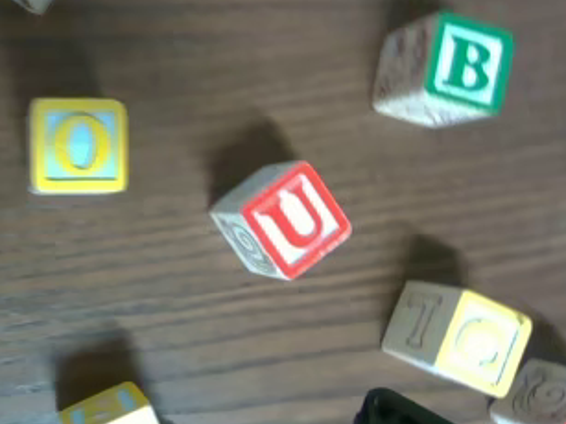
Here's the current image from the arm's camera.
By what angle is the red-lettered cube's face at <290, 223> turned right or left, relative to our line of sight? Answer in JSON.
{"direction": "right", "degrees": 26}

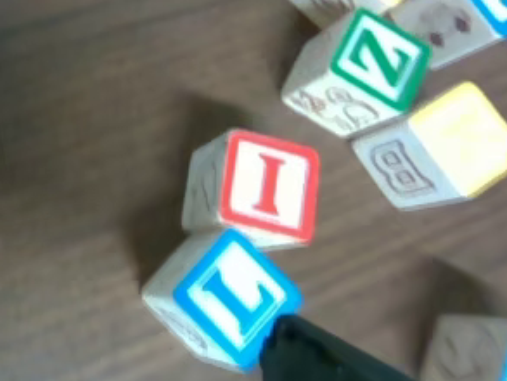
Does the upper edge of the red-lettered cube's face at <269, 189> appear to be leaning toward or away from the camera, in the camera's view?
Away

